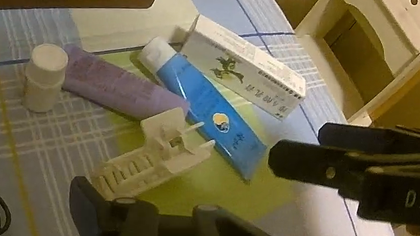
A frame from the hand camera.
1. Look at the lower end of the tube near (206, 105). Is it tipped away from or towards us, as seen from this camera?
away
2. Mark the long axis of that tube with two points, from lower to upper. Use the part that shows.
(259, 170) and (149, 42)
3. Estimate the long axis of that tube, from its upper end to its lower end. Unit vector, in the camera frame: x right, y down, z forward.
x=0.65, y=0.72, z=0.23
